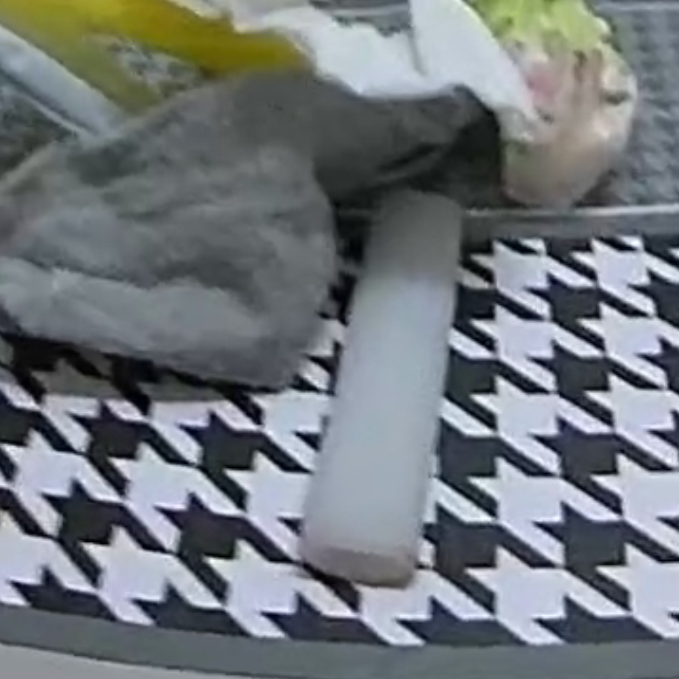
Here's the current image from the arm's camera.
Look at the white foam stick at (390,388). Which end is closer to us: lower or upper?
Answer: The lower end.
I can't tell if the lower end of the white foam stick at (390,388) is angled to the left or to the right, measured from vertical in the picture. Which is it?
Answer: To the left.
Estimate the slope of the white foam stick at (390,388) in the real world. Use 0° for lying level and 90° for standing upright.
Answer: 1 deg.
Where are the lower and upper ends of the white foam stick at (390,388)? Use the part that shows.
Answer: (354,583) and (423,191)
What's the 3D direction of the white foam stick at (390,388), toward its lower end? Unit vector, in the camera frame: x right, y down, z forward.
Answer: [-0.16, 0.73, -0.66]
